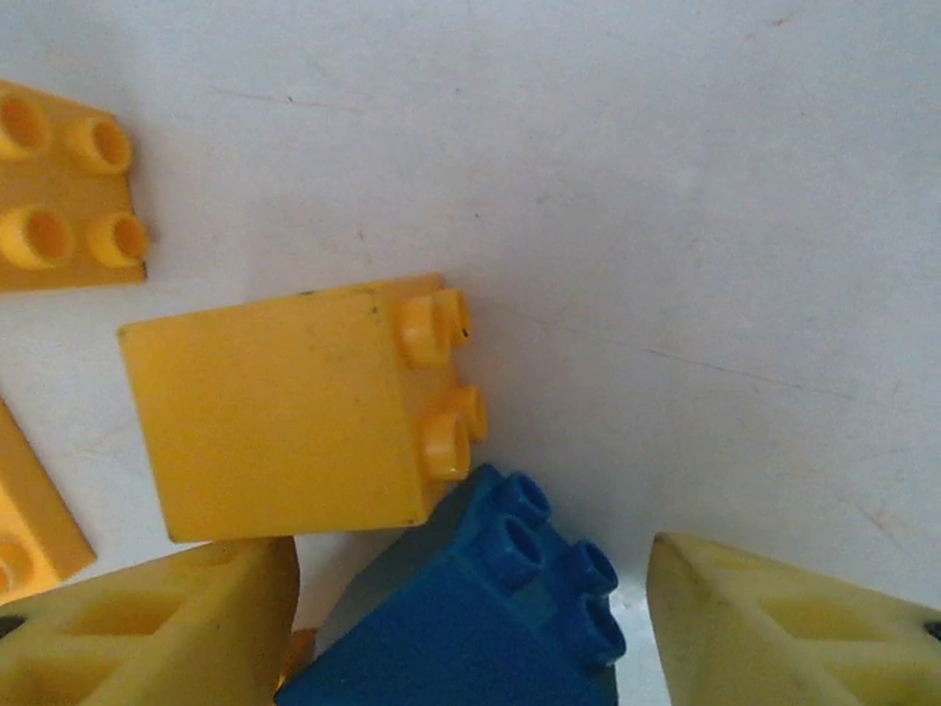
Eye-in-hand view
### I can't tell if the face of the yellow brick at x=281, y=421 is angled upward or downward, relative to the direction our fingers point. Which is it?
up

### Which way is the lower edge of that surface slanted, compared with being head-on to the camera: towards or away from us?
away

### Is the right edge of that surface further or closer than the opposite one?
closer

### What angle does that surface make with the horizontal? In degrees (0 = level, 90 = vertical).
0 degrees

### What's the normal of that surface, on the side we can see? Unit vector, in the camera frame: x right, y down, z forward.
(-0.18, 0.16, -0.97)

